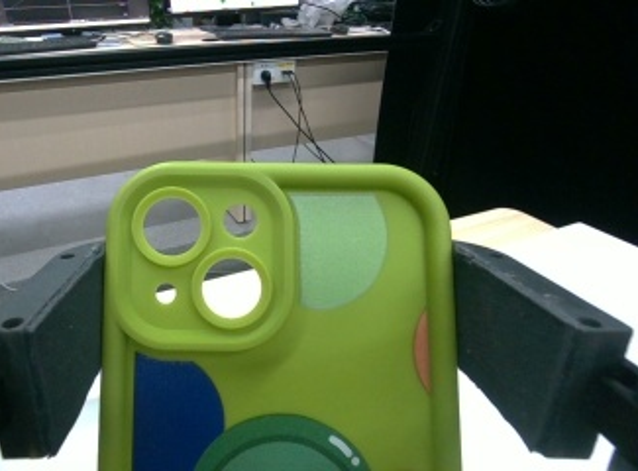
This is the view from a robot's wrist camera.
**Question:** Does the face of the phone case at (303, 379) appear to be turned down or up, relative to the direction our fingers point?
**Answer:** Up.

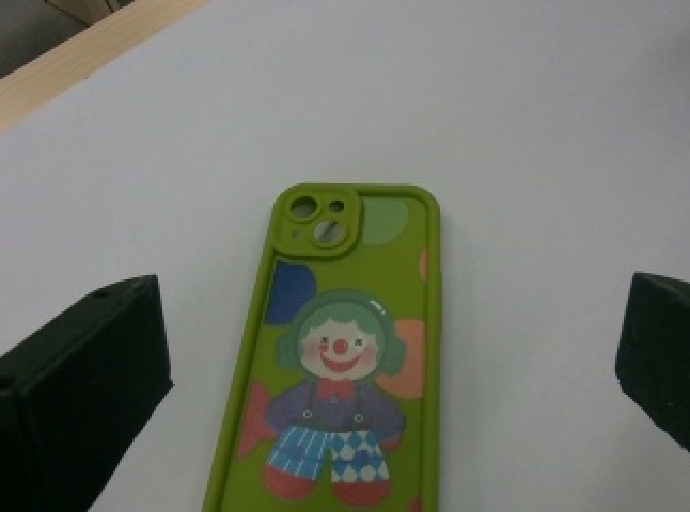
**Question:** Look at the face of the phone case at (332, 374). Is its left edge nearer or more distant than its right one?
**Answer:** More distant.

